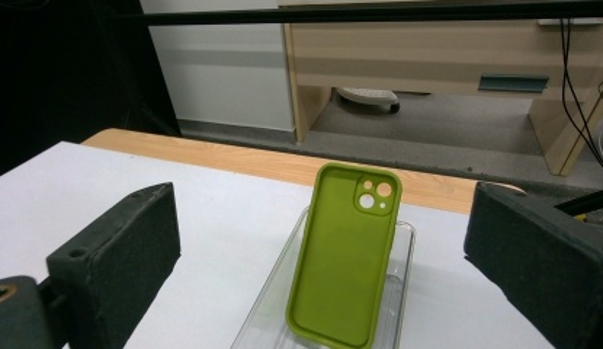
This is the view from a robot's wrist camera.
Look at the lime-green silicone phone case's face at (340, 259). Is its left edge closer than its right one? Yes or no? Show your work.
Normal (right, down, forward): (-0.26, -0.25, -0.93)
Result: No.
